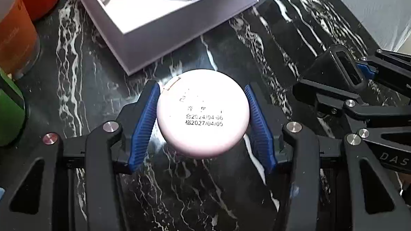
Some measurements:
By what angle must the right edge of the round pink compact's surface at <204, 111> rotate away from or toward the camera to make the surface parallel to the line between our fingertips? Turn it 3° toward the camera.
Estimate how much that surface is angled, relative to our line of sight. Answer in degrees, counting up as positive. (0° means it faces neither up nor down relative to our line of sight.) 18
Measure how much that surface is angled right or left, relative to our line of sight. 6° right.
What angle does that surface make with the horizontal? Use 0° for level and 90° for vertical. 7°.
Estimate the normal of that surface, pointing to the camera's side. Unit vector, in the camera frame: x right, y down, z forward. (0.10, -0.29, -0.95)
